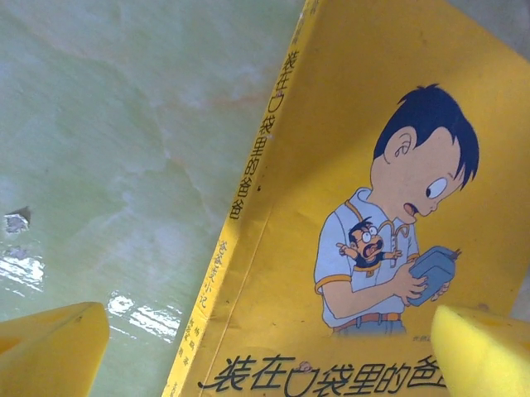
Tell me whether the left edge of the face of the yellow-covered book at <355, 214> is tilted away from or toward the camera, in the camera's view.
Toward.
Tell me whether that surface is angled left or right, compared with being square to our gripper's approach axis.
Right.
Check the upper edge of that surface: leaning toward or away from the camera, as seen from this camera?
Toward.
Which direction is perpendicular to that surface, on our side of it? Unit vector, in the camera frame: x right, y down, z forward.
(0.30, 0.20, -0.93)
